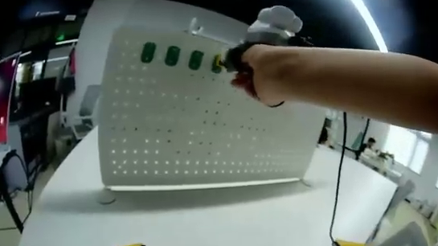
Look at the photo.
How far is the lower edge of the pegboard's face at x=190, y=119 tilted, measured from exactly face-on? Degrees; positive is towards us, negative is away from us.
-12

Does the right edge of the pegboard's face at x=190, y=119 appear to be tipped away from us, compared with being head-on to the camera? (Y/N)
Y

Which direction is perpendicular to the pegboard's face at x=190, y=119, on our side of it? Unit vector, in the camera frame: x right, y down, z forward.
x=0.39, y=0.23, z=-0.89

